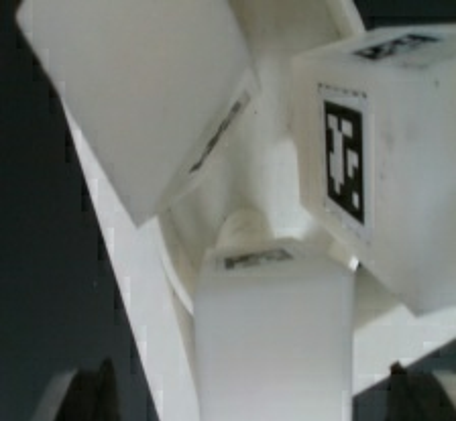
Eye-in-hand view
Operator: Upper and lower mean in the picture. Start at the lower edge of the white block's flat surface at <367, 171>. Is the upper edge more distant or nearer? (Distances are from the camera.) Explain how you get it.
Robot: Normal (right, down, forward): [-0.95, 0.28, -0.15]
Result: nearer
